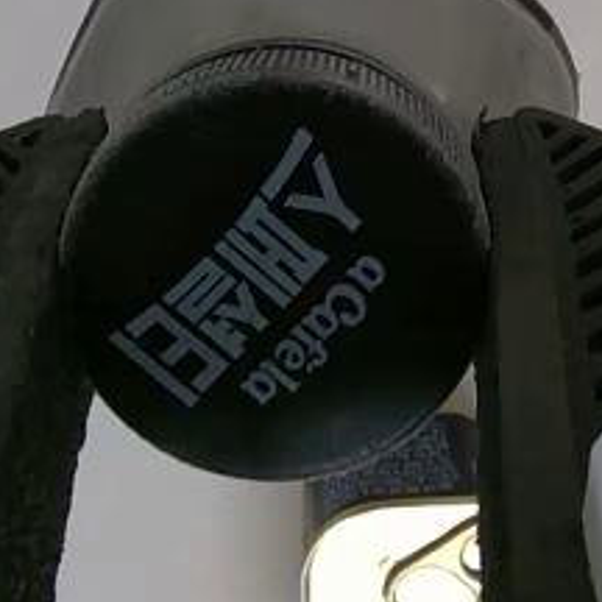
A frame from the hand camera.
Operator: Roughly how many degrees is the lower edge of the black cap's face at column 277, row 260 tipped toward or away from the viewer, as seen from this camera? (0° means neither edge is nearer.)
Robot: Away by 21°.
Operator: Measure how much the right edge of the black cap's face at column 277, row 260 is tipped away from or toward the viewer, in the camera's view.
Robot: Toward by 5°.
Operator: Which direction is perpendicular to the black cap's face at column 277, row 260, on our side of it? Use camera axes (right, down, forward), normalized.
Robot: (-0.06, 0.40, -0.92)
